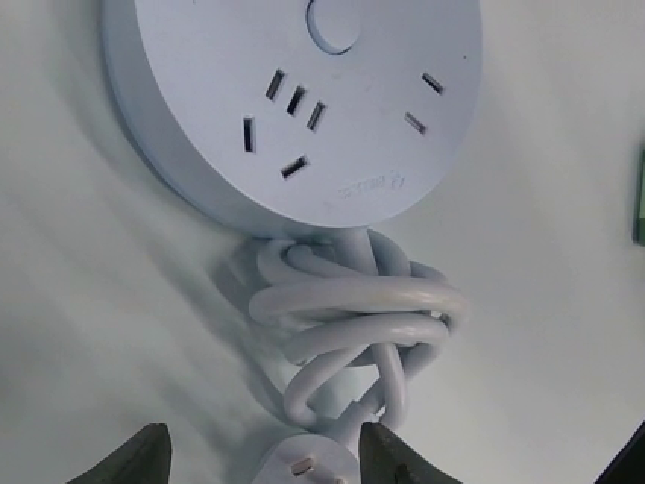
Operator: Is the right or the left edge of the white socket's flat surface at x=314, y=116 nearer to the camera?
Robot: Left
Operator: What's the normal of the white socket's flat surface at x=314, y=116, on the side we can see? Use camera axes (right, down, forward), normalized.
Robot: [0.51, -0.06, -0.86]
